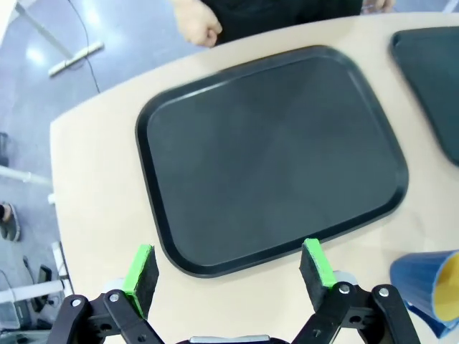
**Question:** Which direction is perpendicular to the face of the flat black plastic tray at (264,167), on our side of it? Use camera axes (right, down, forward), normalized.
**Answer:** x=-0.11, y=-0.22, z=-0.97

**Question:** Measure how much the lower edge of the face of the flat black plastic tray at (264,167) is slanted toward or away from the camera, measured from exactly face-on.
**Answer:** 14° toward.

